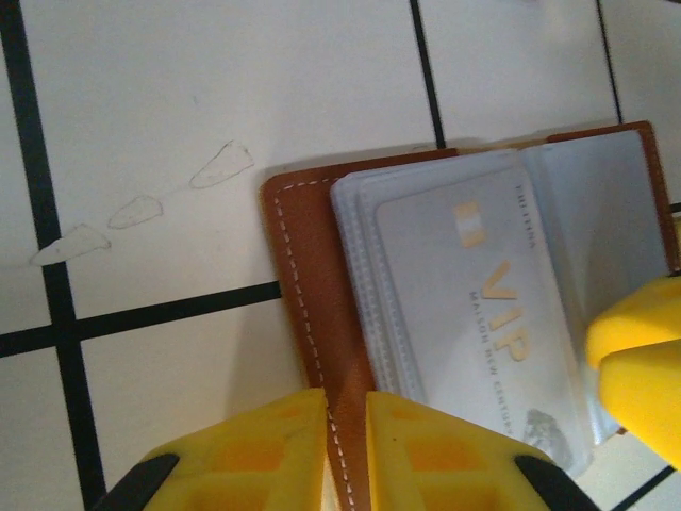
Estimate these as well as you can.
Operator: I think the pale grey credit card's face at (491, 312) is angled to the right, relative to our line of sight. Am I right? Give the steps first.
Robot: Normal (right, down, forward): [0.41, -0.09, -0.91]
Result: yep
